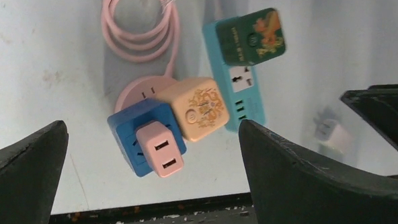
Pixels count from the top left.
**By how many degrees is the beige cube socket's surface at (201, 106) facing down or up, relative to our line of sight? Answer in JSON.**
{"direction": "down", "degrees": 7}

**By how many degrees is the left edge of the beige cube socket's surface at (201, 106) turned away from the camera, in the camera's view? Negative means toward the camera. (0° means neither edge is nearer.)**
-29

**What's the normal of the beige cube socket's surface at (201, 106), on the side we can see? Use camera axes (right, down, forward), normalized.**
x=0.47, y=0.12, z=-0.87

